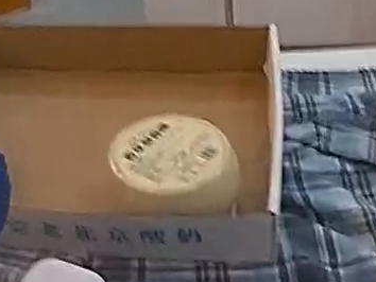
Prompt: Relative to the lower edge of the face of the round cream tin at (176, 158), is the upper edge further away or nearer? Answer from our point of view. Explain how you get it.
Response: Normal (right, down, forward): [-0.06, -0.77, -0.64]
Result: Further away

